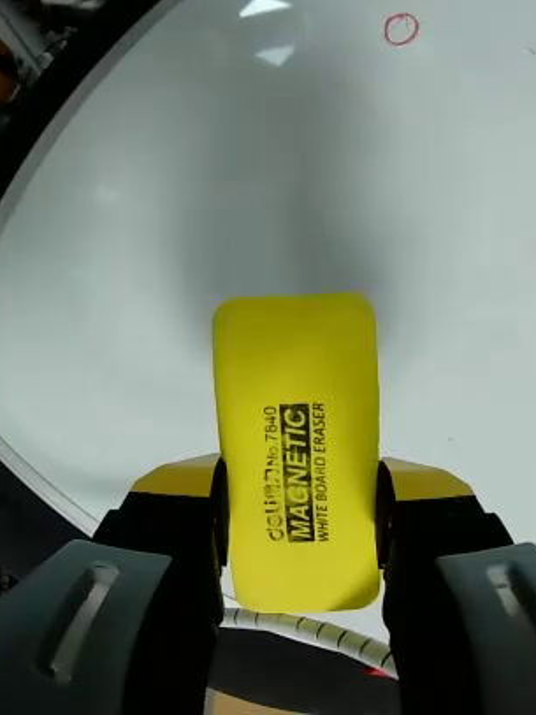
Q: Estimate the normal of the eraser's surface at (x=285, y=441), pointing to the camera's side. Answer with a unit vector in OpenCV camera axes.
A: (-0.11, -0.06, -0.99)
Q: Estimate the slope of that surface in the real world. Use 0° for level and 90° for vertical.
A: 11 deg.
